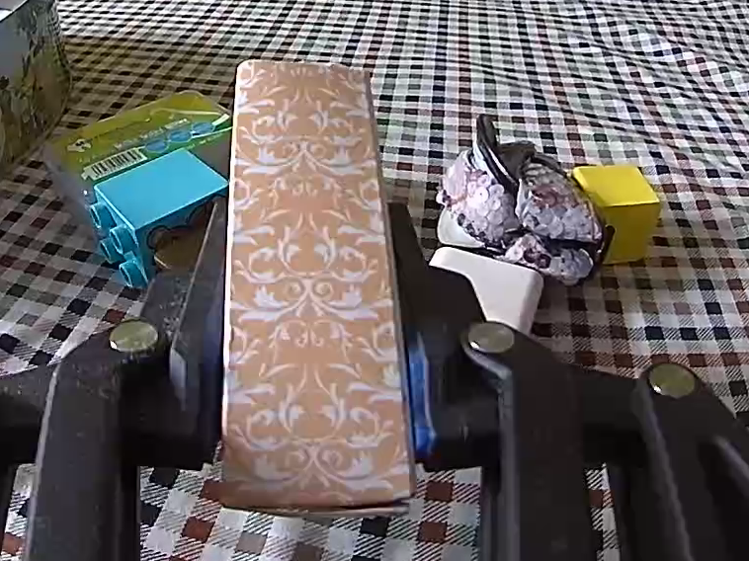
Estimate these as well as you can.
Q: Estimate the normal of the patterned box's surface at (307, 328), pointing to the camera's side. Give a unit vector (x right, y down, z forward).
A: x=0.12, y=-0.41, z=-0.90
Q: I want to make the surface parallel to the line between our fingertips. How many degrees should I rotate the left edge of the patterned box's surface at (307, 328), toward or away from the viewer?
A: turn it 2 degrees away from the viewer
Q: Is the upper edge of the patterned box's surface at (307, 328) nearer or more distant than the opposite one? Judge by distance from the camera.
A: more distant
